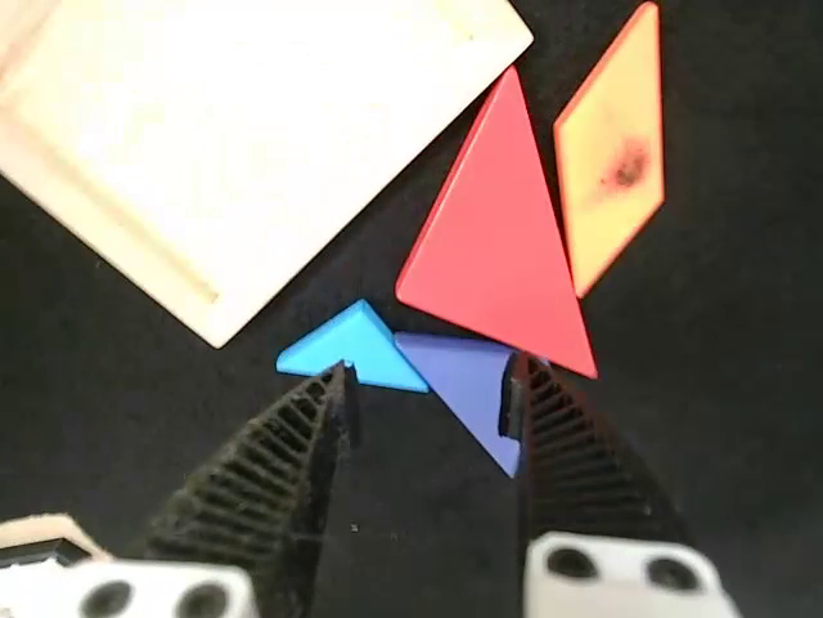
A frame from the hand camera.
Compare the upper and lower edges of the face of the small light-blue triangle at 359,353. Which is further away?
The lower edge.
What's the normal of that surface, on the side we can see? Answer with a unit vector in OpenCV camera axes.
x=0.02, y=0.50, z=-0.87
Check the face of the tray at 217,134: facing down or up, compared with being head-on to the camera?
Down.
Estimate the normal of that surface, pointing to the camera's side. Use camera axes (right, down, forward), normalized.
x=0.01, y=0.43, z=-0.90
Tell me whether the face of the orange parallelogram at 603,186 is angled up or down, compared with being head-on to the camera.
Down.
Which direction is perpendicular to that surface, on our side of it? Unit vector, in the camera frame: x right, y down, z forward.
x=-0.11, y=0.49, z=-0.86
